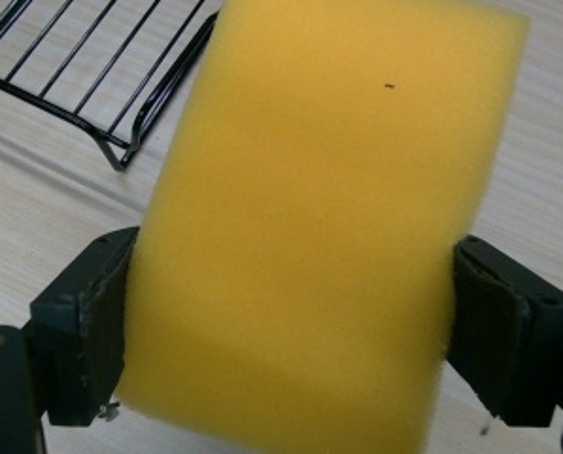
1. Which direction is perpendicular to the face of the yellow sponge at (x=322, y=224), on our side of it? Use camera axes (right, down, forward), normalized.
(0.07, -0.10, -0.99)
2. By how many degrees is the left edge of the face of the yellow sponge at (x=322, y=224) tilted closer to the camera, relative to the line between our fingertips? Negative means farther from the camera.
-1
